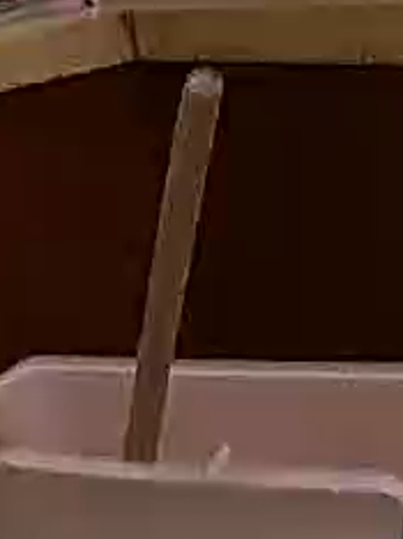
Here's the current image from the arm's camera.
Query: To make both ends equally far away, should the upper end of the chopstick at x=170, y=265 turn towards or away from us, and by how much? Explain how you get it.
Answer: Ends: upper x=207, y=66; lower x=138, y=463
Axis, lower to upper (right, down, forward): [0.15, -0.79, -0.59]
Result: Turn it away from us by 37 degrees.
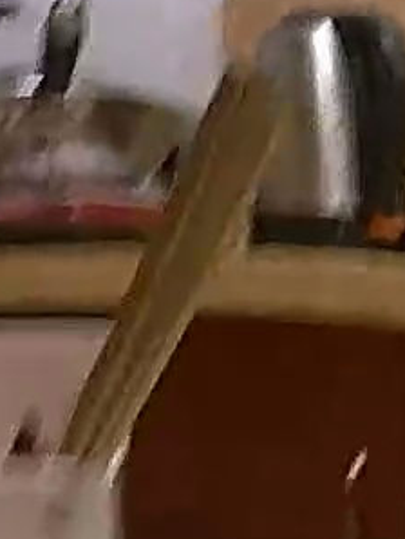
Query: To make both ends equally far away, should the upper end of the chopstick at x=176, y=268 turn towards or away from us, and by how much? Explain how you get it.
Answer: Ends: upper x=266, y=76; lower x=81, y=461
Axis, lower to upper (right, down, forward): [0.43, -0.85, -0.30]
Result: Turn it away from us by 19 degrees.
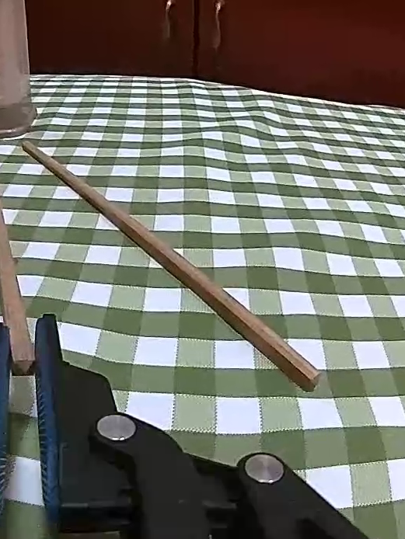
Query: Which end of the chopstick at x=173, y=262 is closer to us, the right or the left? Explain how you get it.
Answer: Ends: right x=316, y=385; left x=23, y=142
Axis, left to right (right, down, forward): [0.65, 0.51, -0.56]
Result: The right end.
